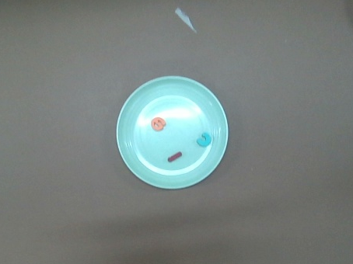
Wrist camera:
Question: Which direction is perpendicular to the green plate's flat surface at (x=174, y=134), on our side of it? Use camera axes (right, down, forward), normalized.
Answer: [0.04, -0.06, -1.00]

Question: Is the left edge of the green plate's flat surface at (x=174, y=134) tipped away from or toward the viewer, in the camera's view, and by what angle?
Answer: 2 deg toward the viewer

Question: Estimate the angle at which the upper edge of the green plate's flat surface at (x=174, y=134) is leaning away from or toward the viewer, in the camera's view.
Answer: 3 deg away from the viewer

